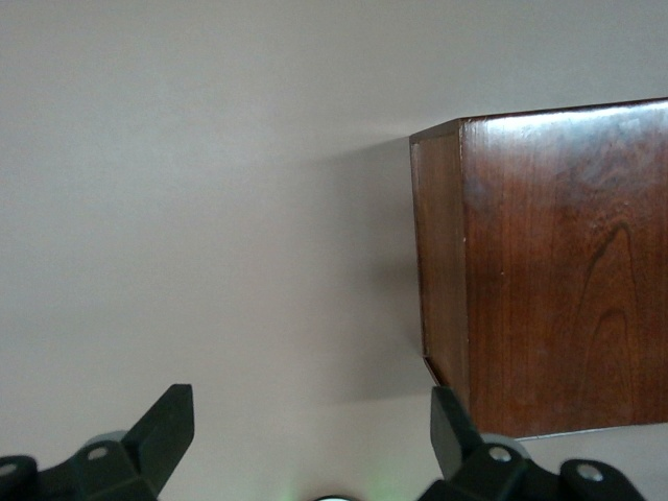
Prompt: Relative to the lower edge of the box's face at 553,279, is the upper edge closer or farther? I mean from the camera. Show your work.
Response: Normal (right, down, forward): (0.03, 0.19, -0.98)
Result: closer

